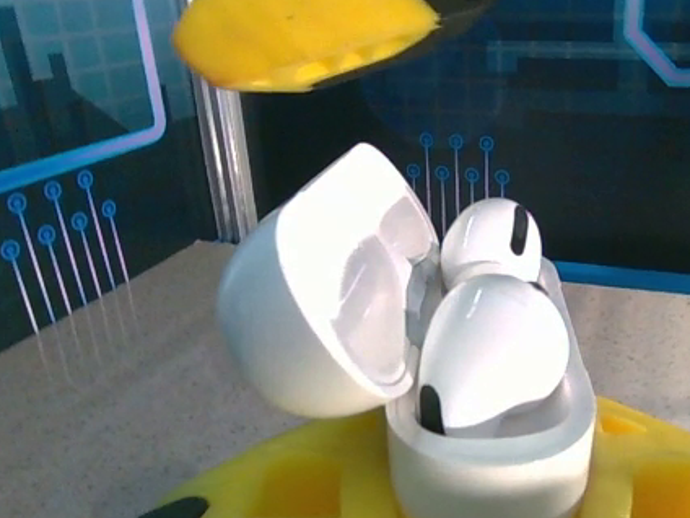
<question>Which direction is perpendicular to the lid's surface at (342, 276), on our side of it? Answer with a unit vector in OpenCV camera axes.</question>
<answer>x=0.74, y=-0.54, z=-0.40</answer>
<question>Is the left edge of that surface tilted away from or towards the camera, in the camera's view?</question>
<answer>Towards the camera</answer>
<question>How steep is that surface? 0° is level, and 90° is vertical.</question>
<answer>55°</answer>
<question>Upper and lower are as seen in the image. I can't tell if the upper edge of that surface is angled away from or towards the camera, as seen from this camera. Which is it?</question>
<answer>Away from the camera</answer>
